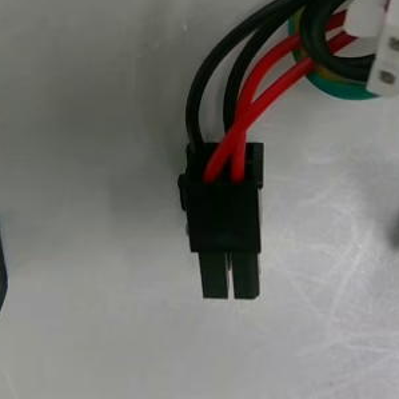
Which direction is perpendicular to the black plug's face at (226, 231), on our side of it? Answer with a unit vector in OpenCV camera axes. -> (-0.04, 0.63, -0.78)
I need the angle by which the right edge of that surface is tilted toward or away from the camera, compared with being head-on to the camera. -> 0 degrees.
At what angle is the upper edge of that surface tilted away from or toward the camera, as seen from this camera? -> 42 degrees toward the camera.
